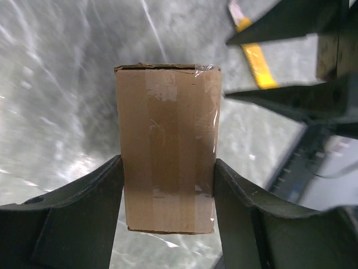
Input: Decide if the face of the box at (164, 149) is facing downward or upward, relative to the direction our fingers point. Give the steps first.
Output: Normal (right, down, forward): x=-0.02, y=0.27, z=-0.96
Fingers: x=0.01, y=-0.77, z=0.64
Result: Upward
